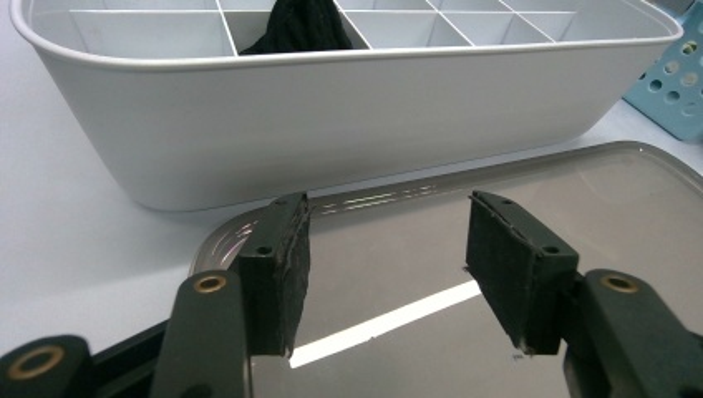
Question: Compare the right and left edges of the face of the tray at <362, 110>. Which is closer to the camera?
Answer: Left.

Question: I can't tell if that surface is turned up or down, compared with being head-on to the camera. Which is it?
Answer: Down.

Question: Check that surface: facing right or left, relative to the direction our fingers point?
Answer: Right.

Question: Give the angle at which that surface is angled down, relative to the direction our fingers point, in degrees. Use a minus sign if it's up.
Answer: 41

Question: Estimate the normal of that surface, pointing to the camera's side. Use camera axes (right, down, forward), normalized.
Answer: [0.35, 0.80, -0.48]

